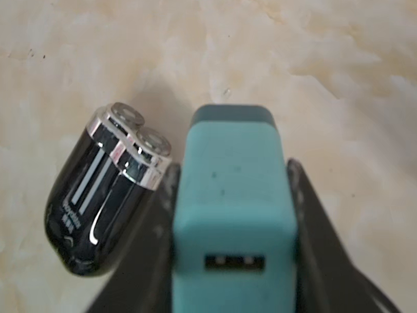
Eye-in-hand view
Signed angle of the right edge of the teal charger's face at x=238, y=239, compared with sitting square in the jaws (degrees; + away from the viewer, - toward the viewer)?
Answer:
1
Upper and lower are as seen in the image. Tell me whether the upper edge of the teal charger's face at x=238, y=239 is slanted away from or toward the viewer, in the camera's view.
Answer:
Toward the viewer.
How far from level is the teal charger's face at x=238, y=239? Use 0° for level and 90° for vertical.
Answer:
40 deg.
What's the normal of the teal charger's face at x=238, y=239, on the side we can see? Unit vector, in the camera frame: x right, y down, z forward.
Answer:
x=-0.05, y=0.54, z=-0.84
